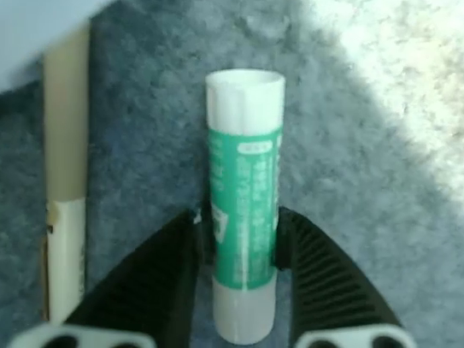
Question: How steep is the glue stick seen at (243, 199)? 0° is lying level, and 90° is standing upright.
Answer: 2°.

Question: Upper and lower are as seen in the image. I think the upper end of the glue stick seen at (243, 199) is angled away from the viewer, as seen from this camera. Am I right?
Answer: No.

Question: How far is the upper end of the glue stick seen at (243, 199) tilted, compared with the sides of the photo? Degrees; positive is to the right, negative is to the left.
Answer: 0

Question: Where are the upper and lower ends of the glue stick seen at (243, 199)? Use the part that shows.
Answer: (243, 69) and (243, 344)

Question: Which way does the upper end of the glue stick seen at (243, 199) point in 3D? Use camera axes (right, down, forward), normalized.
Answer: x=-0.02, y=-0.89, z=-0.46

